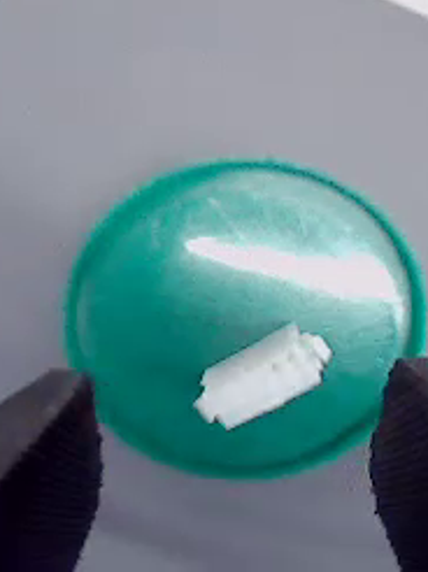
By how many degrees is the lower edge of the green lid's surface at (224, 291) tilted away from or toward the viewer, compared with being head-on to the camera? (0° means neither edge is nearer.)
8 deg away
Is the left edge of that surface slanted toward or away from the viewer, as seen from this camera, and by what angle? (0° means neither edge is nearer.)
6 deg away
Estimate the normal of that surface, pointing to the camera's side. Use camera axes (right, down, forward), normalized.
x=-0.12, y=0.13, z=-0.98
